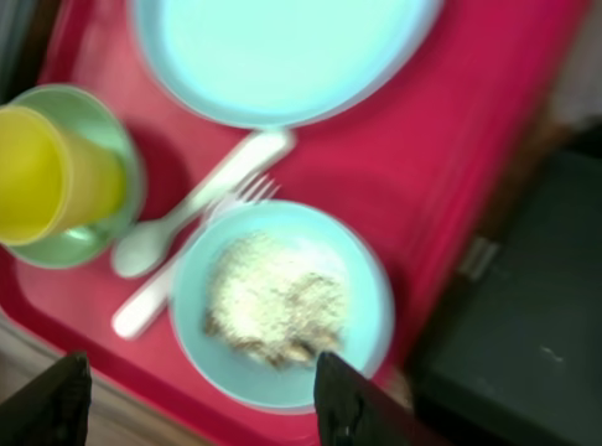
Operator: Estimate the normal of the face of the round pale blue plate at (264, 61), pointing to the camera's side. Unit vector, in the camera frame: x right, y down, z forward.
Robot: x=-0.06, y=0.03, z=-1.00
